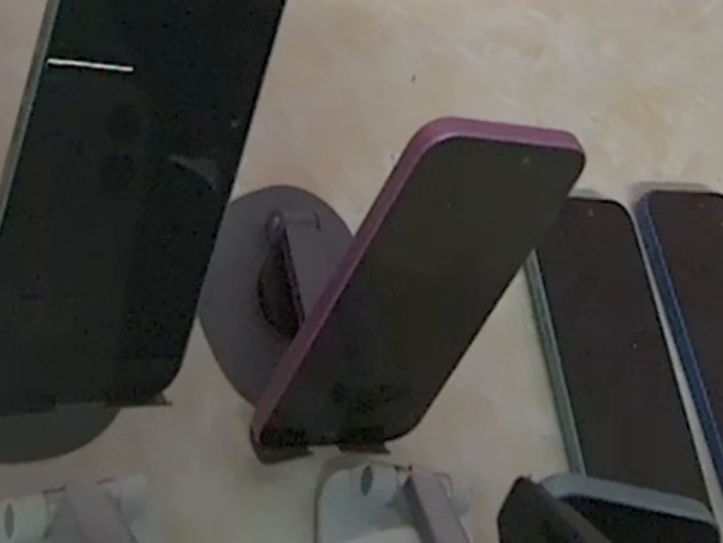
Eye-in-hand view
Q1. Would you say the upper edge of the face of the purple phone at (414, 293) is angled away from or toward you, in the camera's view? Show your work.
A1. Normal (right, down, forward): (0.31, 0.77, -0.56)
Result: Toward me.

